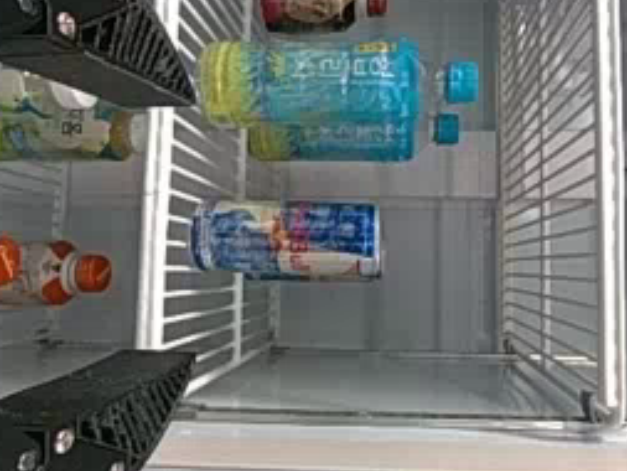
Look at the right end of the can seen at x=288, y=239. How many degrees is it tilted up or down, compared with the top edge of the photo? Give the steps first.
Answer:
Ends: right x=381, y=244; left x=190, y=234
Result: down by 3°
